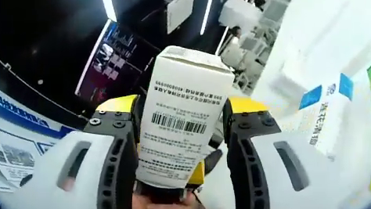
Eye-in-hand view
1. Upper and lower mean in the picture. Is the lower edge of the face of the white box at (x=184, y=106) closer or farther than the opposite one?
Farther.
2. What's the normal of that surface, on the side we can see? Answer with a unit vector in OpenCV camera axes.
(-0.08, 0.31, -0.95)
